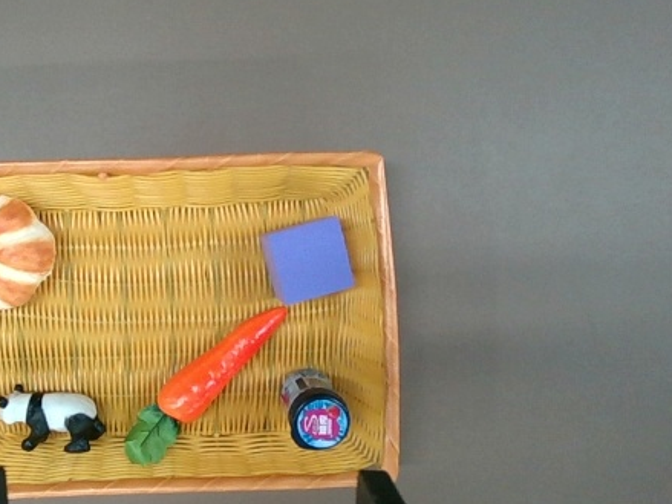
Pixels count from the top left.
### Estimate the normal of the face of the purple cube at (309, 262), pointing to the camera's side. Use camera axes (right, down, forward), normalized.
x=0.20, y=0.01, z=-0.98

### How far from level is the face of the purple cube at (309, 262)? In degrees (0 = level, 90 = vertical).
2 degrees

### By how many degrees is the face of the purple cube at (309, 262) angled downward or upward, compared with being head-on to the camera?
downward by 2 degrees

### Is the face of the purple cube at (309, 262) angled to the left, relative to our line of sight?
no

